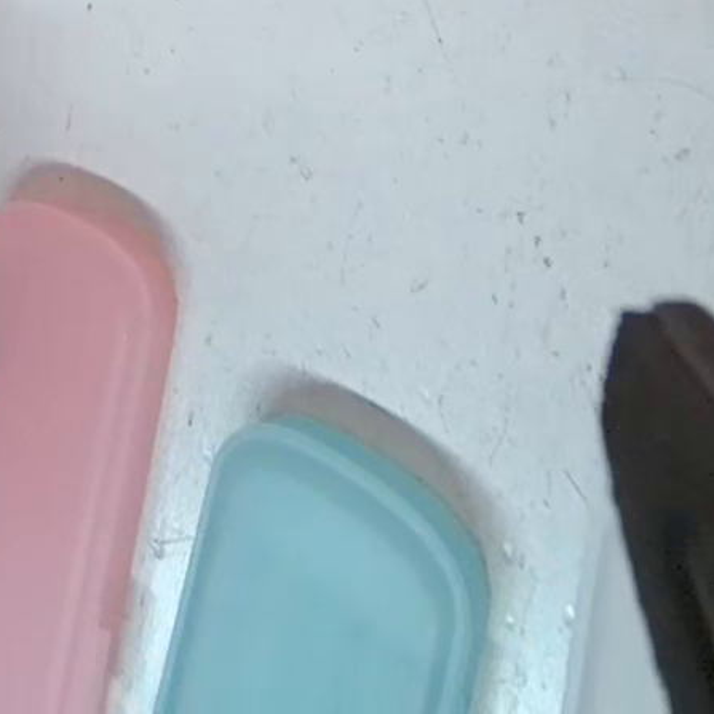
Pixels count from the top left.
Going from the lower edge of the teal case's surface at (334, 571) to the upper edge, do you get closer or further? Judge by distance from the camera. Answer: Closer.
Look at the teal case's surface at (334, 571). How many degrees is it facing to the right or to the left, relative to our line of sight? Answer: 32 degrees left.
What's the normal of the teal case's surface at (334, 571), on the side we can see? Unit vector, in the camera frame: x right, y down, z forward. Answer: (-0.48, 0.23, -0.85)
